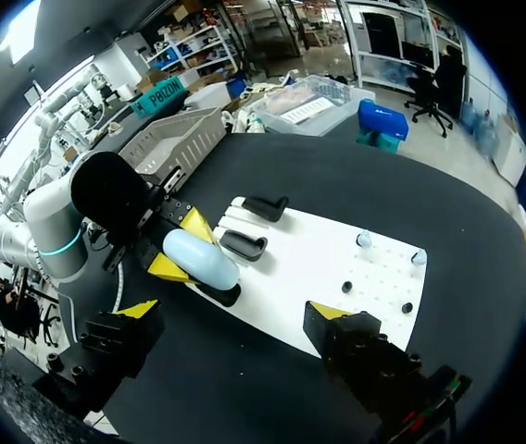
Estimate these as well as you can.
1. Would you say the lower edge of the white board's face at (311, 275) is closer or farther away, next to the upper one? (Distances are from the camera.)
Closer
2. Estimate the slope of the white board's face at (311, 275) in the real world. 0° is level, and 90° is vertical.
0 degrees
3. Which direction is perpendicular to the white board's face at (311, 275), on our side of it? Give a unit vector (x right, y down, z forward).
[-0.25, -0.54, -0.80]
